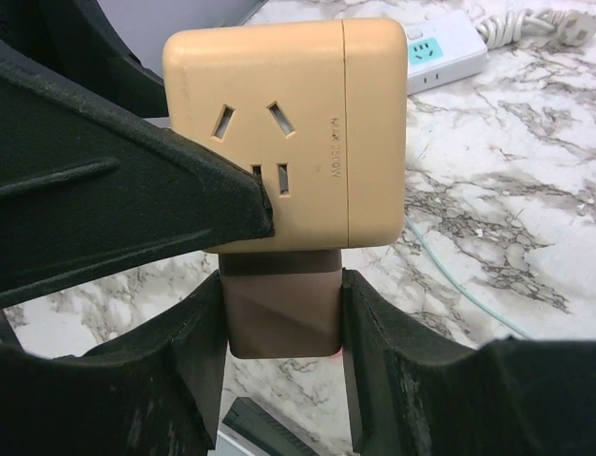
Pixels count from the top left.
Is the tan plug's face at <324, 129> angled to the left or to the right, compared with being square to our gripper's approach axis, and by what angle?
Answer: 0°
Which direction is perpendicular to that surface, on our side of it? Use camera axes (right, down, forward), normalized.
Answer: [-0.03, 0.27, -0.96]
